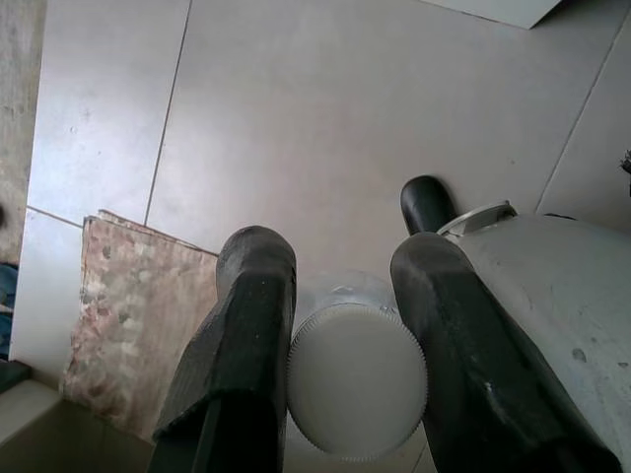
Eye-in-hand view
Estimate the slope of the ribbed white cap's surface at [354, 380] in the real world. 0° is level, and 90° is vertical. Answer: 24 degrees
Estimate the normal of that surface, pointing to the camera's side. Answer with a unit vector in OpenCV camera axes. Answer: x=-0.04, y=-0.15, z=-0.99
